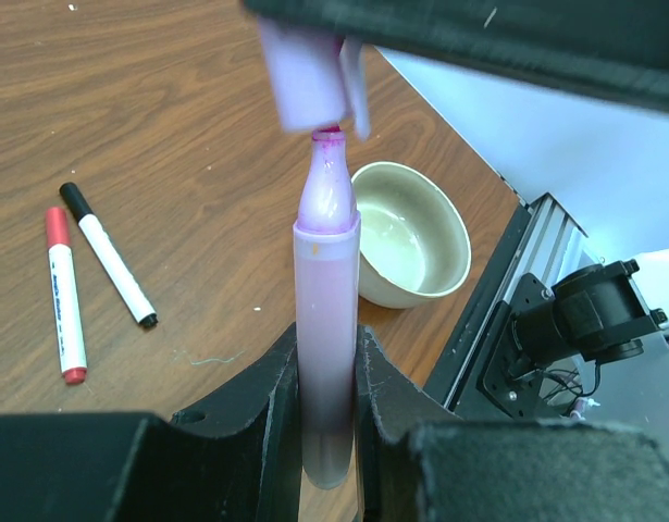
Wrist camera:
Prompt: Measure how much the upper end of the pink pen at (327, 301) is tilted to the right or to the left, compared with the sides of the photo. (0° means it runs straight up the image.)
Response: left by 1 deg

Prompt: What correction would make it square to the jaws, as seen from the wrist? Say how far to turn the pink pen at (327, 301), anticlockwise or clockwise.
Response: 0 deg

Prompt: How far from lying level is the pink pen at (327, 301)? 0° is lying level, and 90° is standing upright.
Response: 46 deg

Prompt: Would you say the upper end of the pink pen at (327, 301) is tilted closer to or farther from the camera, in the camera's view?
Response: closer

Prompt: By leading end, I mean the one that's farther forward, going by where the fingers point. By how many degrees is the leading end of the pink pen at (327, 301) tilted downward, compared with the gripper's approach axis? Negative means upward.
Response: -67

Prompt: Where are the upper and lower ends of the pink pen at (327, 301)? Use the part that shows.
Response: (326, 126) and (329, 488)

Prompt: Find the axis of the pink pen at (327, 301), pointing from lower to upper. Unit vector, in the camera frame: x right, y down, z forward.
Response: [0.00, -0.91, -0.41]

